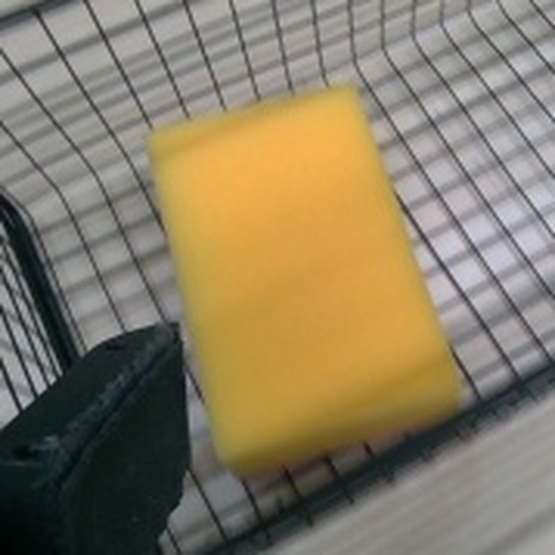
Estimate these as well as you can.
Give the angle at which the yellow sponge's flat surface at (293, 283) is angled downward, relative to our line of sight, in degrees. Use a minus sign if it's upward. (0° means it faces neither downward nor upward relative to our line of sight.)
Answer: -21
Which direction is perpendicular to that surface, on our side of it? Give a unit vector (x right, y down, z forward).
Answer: [-0.15, -0.36, -0.92]
